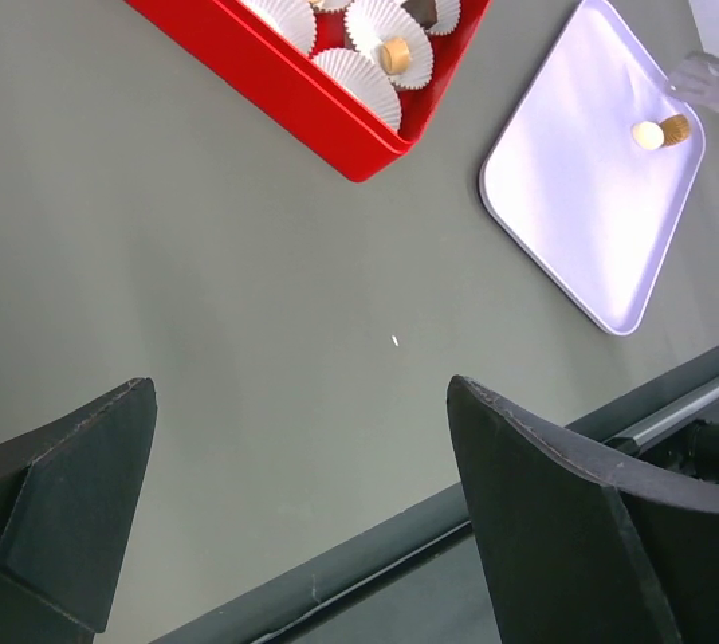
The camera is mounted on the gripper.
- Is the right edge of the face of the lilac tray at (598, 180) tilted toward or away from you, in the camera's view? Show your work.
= Normal (right, down, forward): [0.52, -0.13, -0.85]
Result: away from me
